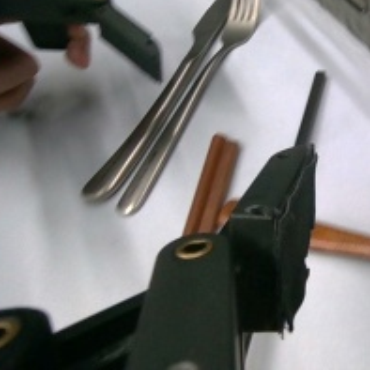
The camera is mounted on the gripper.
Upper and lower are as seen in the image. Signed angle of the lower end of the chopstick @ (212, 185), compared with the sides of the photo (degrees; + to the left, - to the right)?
17

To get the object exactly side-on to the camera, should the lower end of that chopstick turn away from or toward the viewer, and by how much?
turn it away from the viewer by 27°

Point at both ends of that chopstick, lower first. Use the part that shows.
(196, 236) and (228, 136)

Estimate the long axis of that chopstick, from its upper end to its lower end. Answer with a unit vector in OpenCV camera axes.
[-0.27, 0.86, -0.43]

